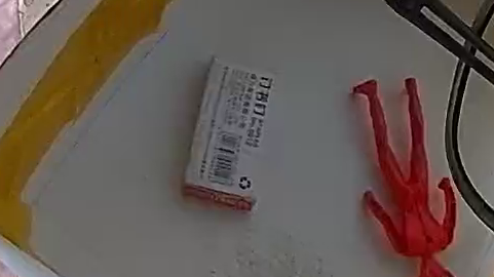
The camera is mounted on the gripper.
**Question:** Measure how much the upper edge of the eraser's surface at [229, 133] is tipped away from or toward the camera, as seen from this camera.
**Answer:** away from the camera by 19 degrees

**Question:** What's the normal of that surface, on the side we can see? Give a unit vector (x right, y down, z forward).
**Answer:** x=0.13, y=-0.32, z=-0.94

